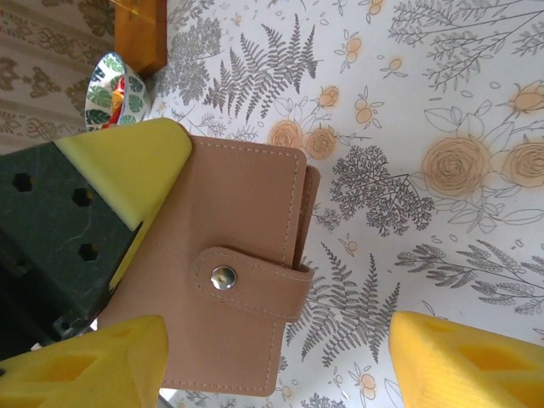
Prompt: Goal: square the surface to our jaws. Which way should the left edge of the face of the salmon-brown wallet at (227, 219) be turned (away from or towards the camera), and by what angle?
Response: turn it 1 degree away from the camera

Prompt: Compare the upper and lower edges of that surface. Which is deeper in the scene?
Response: lower

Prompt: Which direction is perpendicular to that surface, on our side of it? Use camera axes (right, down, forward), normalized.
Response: [0.01, 0.11, -0.99]

